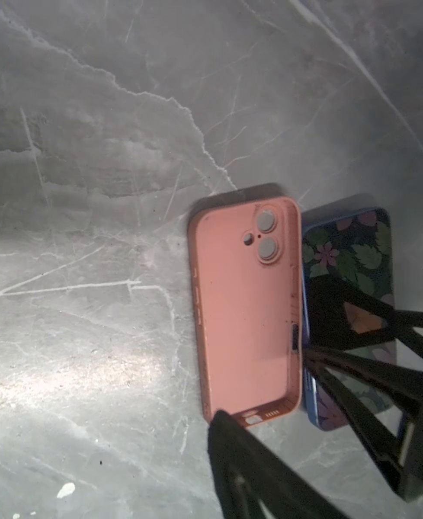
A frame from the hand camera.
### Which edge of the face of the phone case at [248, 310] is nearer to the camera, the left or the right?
left

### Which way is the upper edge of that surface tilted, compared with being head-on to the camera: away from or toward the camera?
toward

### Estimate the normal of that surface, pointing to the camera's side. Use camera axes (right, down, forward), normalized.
x=0.59, y=0.14, z=-0.79

